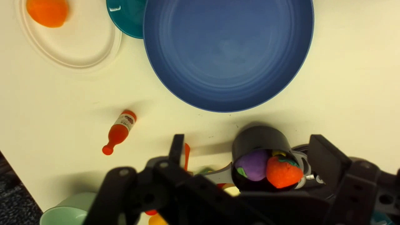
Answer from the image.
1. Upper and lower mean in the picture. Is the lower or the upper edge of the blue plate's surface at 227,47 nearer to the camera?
upper
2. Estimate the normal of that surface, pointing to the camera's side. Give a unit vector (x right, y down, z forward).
(-0.08, 0.44, -0.89)
